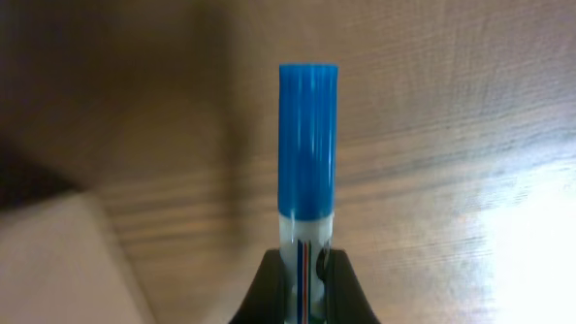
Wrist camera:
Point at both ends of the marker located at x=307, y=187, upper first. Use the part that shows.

x=311, y=64 and x=302, y=323

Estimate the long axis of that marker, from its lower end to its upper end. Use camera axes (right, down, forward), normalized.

[0.03, -0.99, -0.11]

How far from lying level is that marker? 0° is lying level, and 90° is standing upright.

12°.

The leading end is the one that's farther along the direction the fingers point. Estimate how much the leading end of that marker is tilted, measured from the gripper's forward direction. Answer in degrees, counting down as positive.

-69

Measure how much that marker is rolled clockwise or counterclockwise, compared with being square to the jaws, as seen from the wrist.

Clockwise by 2°.

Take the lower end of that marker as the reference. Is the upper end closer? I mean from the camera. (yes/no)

Yes.

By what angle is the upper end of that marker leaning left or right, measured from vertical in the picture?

Right by 2°.

